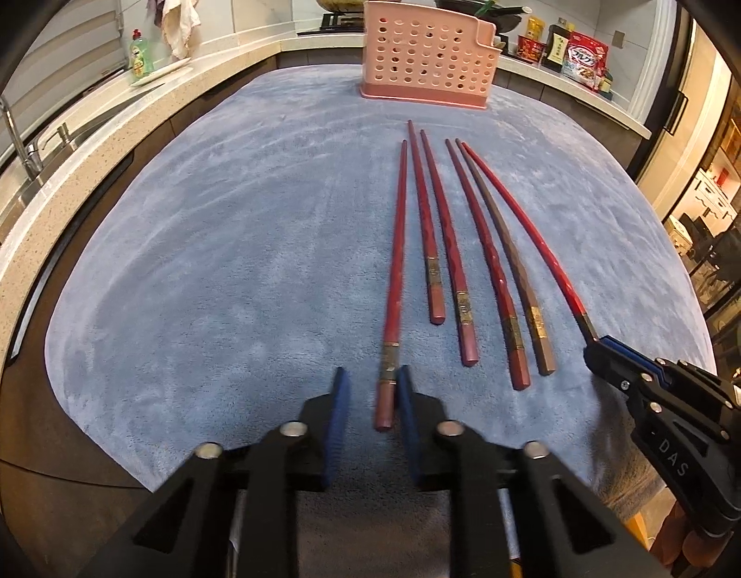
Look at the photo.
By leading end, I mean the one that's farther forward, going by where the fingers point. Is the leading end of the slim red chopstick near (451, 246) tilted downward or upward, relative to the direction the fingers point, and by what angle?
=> Up by 43 deg.
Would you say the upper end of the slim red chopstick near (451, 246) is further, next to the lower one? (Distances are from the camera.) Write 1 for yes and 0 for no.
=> 1
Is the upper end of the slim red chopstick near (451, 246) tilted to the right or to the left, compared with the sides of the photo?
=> Left.
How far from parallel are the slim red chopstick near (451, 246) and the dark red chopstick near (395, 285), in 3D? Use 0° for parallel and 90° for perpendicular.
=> 5 deg.
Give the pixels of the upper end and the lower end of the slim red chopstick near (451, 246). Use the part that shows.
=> (421, 130) and (470, 366)
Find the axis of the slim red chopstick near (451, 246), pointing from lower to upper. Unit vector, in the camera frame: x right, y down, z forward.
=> x=0.02, y=-0.83, z=0.56
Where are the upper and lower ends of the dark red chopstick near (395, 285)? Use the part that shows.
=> (403, 140) and (382, 431)
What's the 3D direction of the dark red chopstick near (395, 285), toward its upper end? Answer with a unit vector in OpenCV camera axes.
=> x=0.11, y=-0.83, z=0.55
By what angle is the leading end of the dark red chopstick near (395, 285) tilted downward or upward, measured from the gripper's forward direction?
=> Up by 44 deg.
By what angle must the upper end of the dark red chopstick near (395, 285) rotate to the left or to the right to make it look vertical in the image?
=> Turn it left by 4 deg.
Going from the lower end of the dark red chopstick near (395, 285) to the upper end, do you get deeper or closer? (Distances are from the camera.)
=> Deeper.
